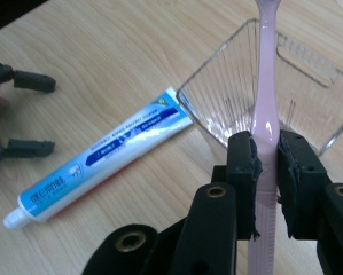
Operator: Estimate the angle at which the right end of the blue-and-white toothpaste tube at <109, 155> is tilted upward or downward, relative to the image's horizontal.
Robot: 34° upward.
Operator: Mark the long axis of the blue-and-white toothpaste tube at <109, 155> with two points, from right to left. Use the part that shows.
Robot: <184, 104> and <5, 226>
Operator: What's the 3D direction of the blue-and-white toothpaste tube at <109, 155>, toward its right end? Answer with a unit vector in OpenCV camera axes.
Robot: x=0.80, y=-0.60, z=0.09
